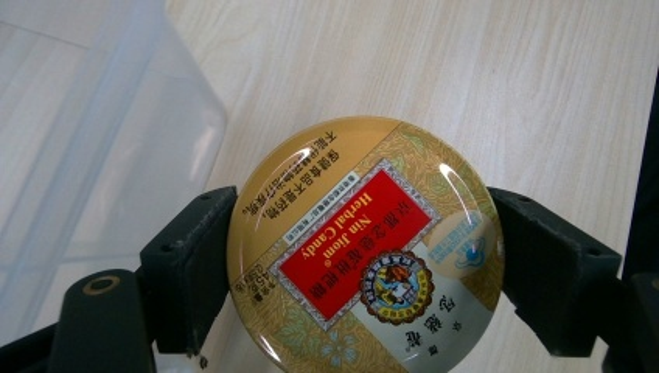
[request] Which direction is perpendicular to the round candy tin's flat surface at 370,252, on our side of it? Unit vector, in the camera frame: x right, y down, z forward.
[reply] [-0.01, -0.10, -1.00]
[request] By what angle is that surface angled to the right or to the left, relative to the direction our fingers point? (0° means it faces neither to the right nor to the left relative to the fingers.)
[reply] 0°
